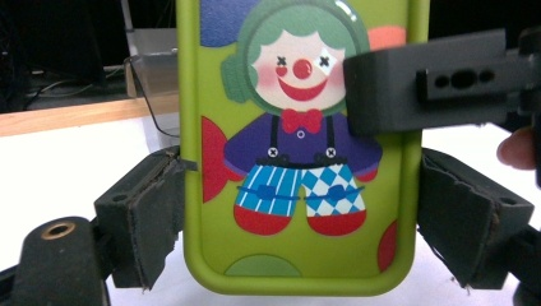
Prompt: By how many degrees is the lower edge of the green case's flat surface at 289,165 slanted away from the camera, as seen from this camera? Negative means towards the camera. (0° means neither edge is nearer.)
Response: 12

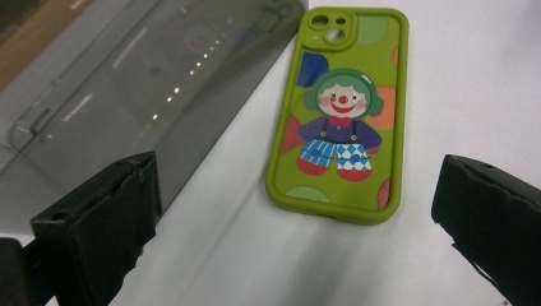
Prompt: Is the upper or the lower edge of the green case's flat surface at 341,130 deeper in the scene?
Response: upper

